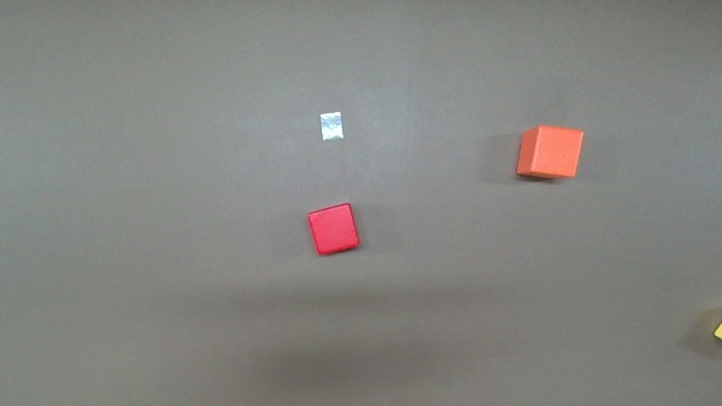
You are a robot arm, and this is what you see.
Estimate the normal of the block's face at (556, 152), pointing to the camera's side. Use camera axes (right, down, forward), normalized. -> (0.01, 0.04, -1.00)
